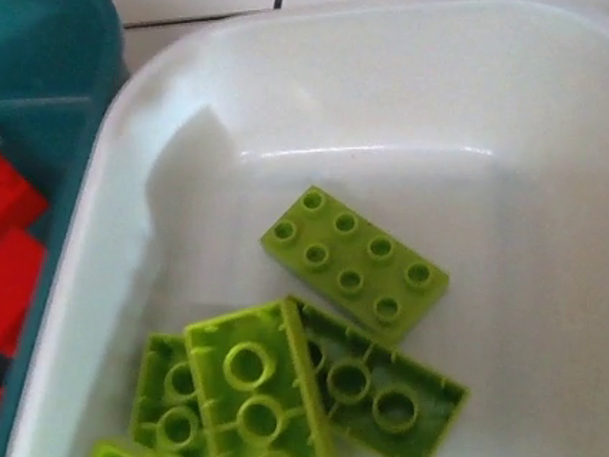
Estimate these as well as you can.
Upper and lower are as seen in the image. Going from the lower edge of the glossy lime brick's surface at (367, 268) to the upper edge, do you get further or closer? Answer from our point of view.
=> further
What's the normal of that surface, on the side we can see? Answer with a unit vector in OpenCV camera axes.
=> (-0.12, -0.49, -0.86)
